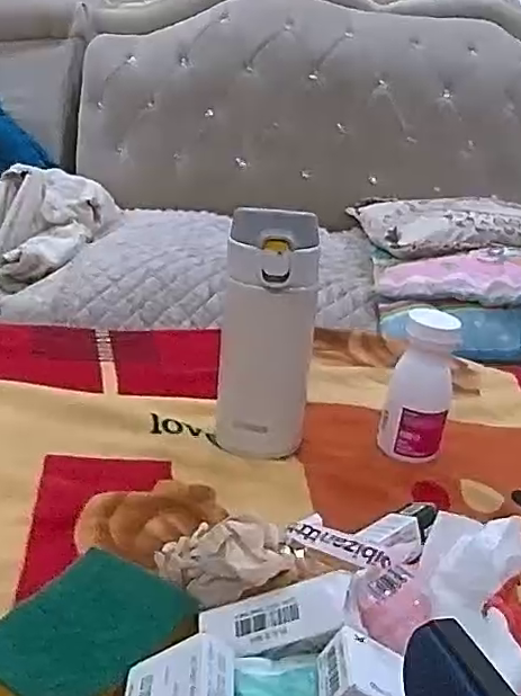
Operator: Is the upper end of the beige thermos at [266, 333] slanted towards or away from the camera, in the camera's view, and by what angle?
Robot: 23° towards the camera
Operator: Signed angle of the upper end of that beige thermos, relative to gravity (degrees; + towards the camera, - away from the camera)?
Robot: 0
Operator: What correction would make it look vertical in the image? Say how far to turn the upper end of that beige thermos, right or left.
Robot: turn it 2° left
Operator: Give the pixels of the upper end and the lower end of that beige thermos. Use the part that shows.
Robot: [269, 208] and [259, 458]
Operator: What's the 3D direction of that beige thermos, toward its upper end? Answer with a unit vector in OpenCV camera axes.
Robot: x=0.04, y=-0.92, z=-0.39
